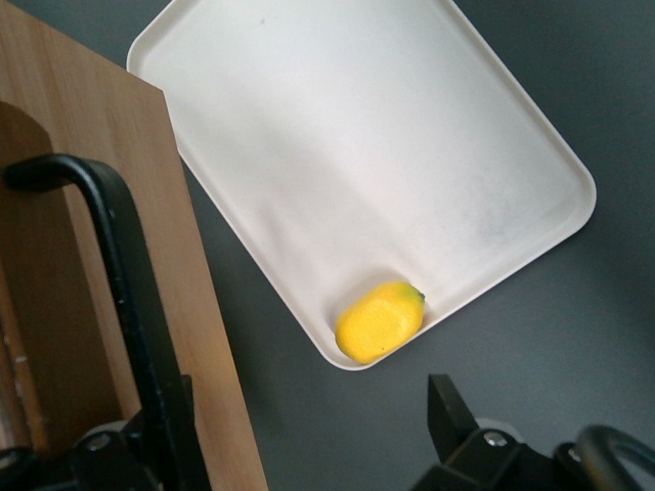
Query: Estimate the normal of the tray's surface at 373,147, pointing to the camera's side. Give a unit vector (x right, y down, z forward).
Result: [-0.23, 0.08, -0.97]
